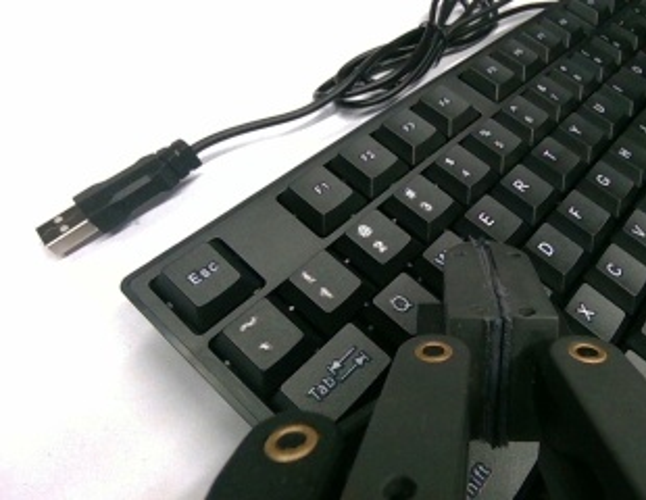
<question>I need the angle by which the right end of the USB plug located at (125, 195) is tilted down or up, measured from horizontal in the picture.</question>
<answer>34° up</answer>
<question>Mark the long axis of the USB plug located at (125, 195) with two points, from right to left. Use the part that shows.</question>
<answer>(192, 149) and (47, 247)</answer>
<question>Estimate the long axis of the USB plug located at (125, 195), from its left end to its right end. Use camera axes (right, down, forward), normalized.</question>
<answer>(0.70, -0.66, 0.25)</answer>
